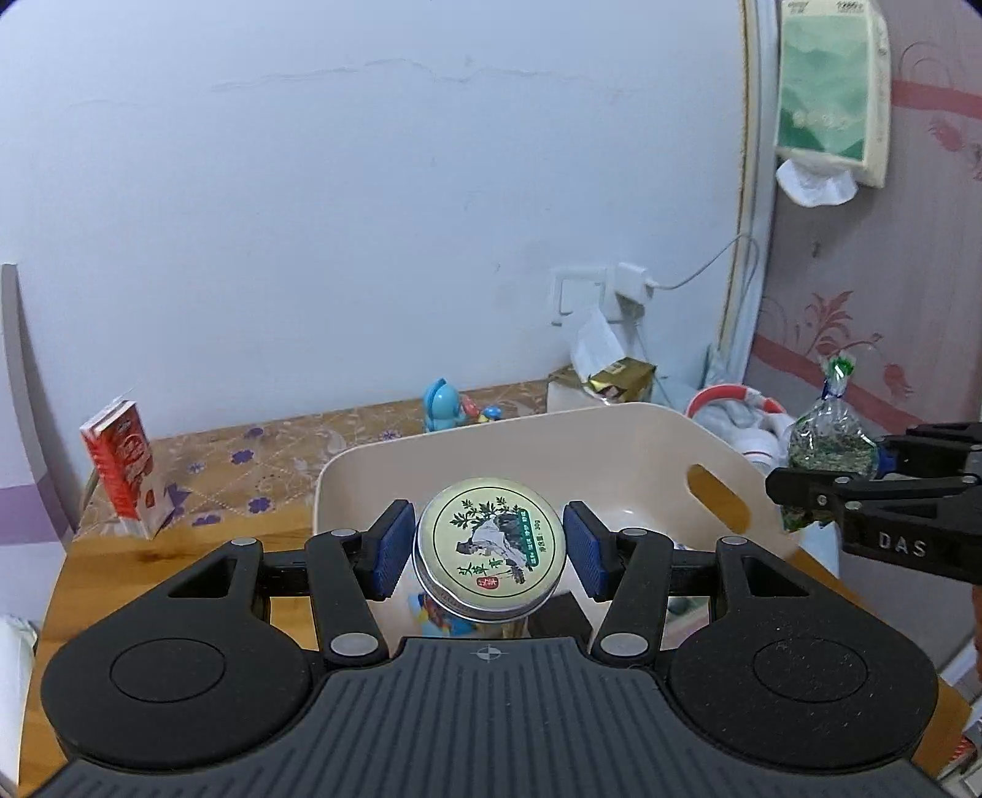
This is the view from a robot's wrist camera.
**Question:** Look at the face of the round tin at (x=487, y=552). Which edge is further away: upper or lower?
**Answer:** upper

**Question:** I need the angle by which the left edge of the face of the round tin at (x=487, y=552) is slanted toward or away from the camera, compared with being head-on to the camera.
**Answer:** 4 degrees toward

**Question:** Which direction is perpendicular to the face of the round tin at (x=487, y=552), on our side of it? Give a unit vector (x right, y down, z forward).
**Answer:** x=0.08, y=-0.68, z=-0.73

